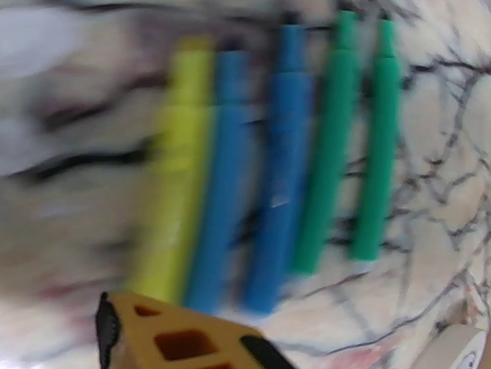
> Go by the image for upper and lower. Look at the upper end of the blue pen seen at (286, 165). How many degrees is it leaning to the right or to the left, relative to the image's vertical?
6° right.
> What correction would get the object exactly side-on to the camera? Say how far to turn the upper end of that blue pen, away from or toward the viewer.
Turn it 4° toward the viewer.
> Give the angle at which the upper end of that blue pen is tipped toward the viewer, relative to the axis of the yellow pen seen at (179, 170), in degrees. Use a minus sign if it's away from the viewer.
-1
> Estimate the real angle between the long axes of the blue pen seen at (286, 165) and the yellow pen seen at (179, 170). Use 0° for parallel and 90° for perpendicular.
1°.
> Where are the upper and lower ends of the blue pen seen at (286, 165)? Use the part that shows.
(291, 13) and (257, 313)
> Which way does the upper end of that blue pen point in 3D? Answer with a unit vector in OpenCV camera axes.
[0.11, -0.99, 0.02]
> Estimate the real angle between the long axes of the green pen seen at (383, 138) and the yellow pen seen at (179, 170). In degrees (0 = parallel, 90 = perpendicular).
3°.
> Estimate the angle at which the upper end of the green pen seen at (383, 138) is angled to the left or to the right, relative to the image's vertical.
5° right.
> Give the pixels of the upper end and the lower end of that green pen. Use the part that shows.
(384, 13) and (363, 261)
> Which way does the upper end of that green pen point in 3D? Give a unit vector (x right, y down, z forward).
[0.15, -0.99, 0.03]
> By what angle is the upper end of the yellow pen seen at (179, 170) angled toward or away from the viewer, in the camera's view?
1° away.
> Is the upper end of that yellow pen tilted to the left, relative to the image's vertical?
No.
